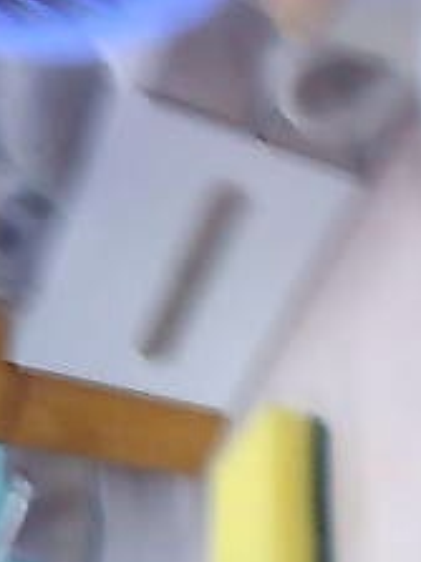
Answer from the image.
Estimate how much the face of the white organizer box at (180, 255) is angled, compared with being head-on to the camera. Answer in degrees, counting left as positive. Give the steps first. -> Normal (right, down, forward): x=0.07, y=0.66, z=-0.75
Result: -4
